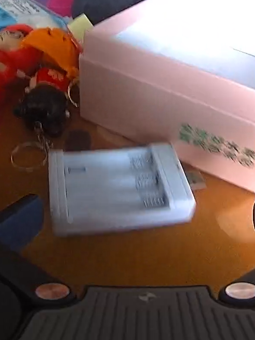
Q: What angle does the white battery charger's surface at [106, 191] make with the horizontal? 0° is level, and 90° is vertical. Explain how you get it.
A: Normal (right, down, forward): (0.08, -0.64, -0.76)
Up: (0.07, -0.63, -0.77)
Result: 1 degree
